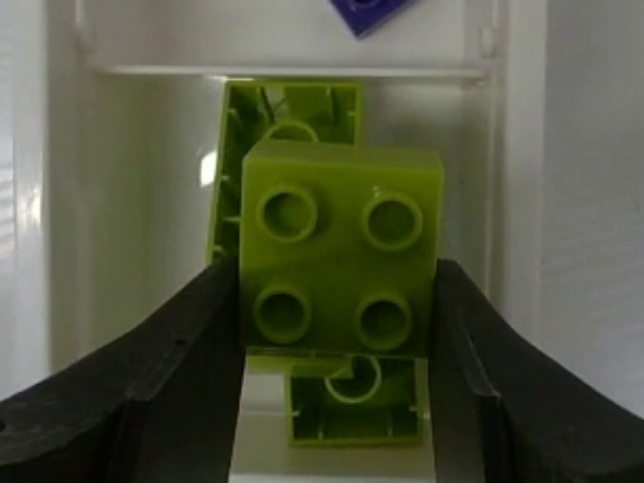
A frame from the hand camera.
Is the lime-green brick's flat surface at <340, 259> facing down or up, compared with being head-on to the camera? down
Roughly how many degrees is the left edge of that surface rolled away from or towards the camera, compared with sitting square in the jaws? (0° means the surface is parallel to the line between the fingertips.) away by 2 degrees
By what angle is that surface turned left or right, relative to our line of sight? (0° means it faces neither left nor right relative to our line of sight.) left by 5 degrees
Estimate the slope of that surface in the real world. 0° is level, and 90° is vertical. 8 degrees
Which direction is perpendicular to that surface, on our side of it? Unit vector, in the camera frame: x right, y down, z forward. x=-0.10, y=0.28, z=-0.95
